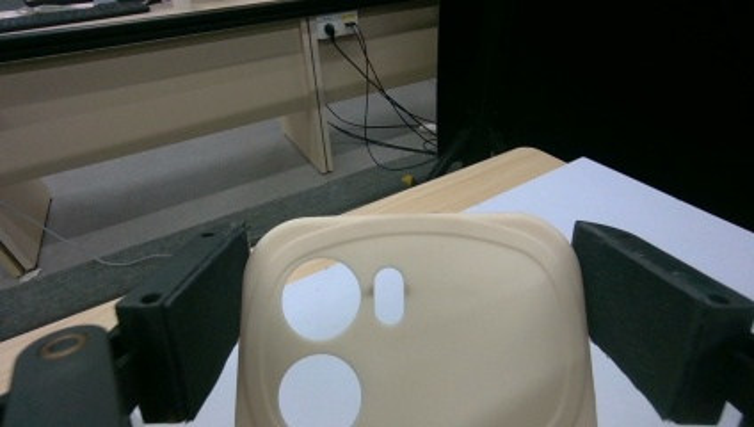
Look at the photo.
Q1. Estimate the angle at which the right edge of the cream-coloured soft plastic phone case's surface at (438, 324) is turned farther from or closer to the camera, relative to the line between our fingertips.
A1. 1 degree closer

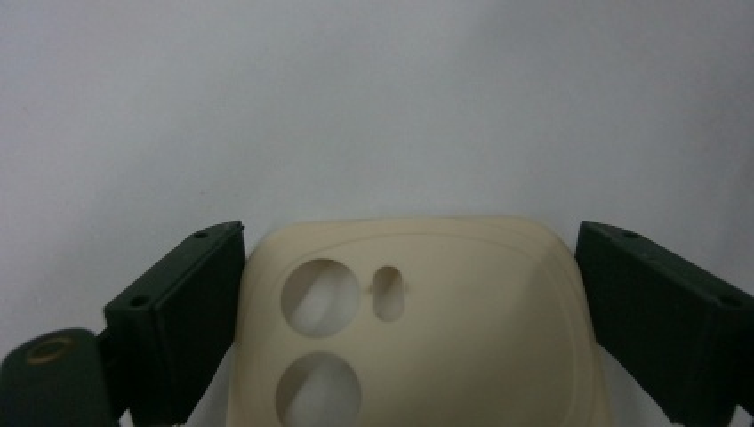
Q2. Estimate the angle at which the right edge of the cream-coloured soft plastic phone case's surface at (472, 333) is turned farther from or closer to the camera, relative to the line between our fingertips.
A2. 2 degrees farther

